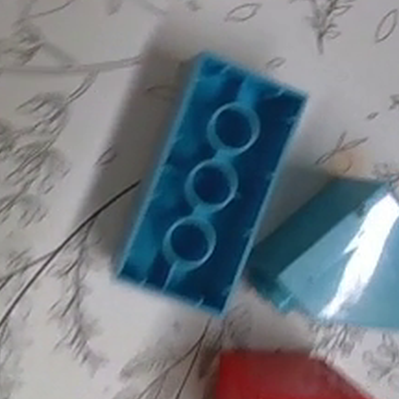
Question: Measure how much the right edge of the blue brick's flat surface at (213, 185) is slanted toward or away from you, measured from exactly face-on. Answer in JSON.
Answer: {"direction": "away", "degrees": 6}

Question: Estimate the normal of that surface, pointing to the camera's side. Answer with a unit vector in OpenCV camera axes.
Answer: x=0.08, y=0.03, z=-1.00

